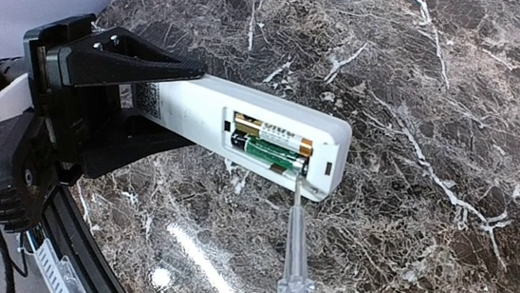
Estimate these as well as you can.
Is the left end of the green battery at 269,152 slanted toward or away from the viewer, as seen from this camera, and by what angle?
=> 26° away
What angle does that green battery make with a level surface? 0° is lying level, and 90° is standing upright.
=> 3°
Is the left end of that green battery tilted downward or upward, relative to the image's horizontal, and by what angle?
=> 22° up
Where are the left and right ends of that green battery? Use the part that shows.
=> 230,137 and 308,168
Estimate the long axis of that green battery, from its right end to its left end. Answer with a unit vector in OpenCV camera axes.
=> (-0.82, -0.33, 0.47)
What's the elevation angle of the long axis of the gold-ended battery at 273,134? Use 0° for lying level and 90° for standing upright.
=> 5°
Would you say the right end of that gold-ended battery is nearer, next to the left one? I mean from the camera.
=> yes
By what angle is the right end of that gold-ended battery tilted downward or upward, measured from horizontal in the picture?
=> 21° down
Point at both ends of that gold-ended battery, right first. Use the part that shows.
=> 313,150 and 233,119
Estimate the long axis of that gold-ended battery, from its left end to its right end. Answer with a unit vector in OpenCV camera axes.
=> (0.80, 0.33, -0.50)
